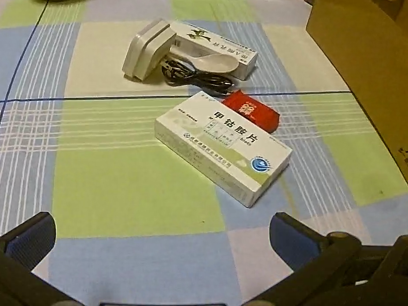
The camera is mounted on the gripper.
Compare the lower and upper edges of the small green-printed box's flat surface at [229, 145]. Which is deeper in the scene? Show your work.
Normal (right, down, forward): [0.15, -0.65, -0.74]
Result: The upper edge.
